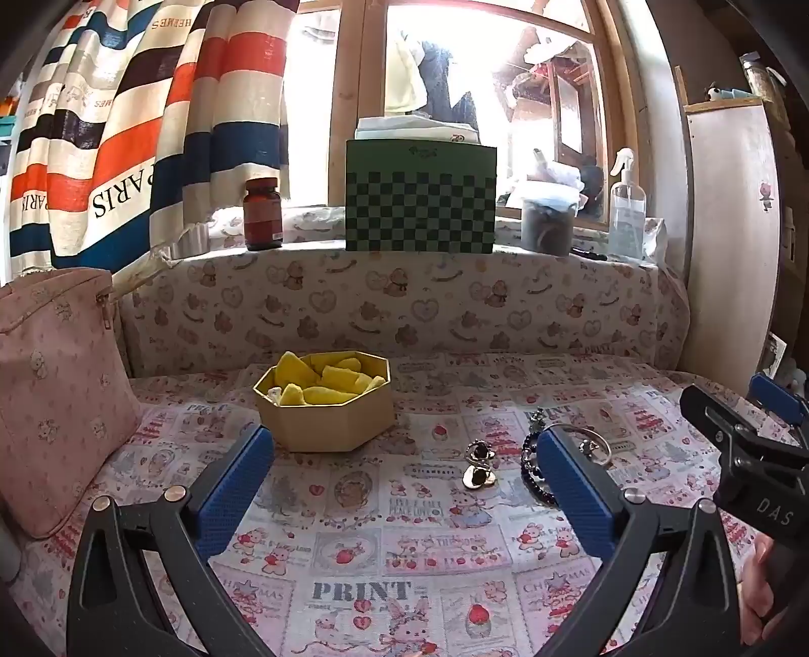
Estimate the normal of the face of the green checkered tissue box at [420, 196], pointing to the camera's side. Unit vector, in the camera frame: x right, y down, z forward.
(0.04, 0.40, -0.92)
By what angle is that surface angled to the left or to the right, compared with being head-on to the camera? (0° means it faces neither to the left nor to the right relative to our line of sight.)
5 degrees right
